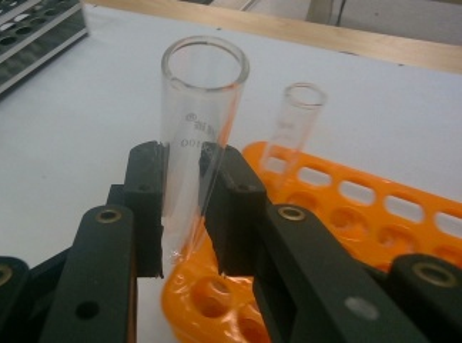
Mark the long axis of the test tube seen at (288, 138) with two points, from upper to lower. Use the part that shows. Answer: (311, 84) and (267, 189)
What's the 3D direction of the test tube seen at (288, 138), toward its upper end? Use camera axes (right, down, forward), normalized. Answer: x=0.06, y=-0.45, z=-0.89
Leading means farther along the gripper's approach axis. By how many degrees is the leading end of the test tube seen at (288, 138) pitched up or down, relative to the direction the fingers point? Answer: down by 45°
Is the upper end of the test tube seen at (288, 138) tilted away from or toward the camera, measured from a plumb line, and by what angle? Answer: toward by 13°
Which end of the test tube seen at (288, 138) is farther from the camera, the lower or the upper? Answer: lower
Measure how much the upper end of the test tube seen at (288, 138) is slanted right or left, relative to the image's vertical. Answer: right by 23°
